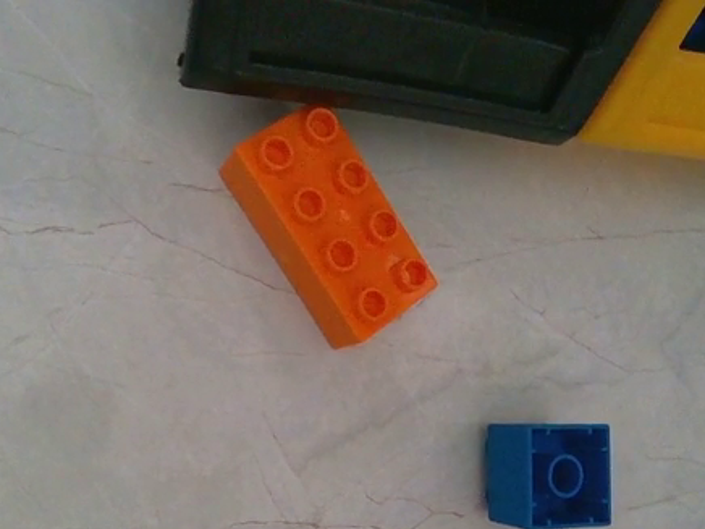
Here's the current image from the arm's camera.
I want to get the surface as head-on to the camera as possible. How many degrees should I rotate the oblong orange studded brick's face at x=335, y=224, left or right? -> turn it 24° left
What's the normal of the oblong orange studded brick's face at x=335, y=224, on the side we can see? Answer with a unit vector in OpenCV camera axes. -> [0.41, -0.20, -0.89]
